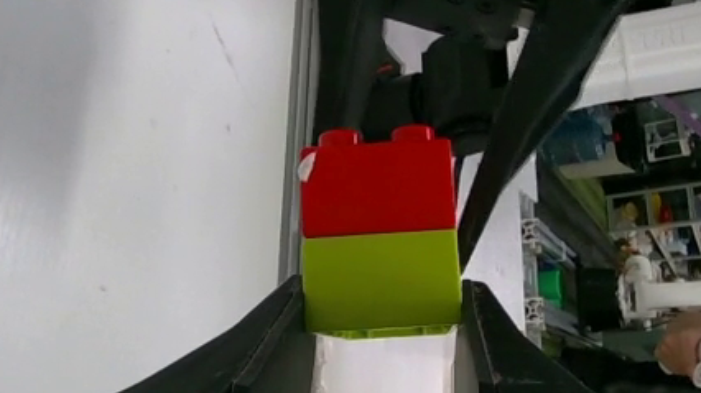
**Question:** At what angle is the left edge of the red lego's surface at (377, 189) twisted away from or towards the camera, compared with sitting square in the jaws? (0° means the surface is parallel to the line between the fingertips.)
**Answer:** 1 degree away

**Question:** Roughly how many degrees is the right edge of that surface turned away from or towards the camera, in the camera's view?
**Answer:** 3 degrees towards

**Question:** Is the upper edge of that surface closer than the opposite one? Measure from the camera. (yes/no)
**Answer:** No

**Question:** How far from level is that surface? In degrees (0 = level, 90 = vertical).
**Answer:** 63 degrees

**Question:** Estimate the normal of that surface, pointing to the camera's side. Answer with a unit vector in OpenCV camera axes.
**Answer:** x=-0.10, y=-0.27, z=-0.96

